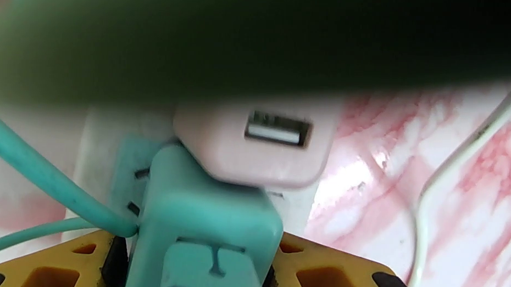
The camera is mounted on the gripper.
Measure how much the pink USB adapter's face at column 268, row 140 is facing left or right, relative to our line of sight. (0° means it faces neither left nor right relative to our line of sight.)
16 degrees right
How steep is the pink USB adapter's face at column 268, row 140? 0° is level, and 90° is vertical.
3 degrees
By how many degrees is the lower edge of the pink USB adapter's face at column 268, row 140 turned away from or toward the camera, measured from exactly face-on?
11 degrees away from the camera
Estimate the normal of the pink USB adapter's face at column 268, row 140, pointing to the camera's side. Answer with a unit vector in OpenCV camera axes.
[0.23, 0.20, -0.95]
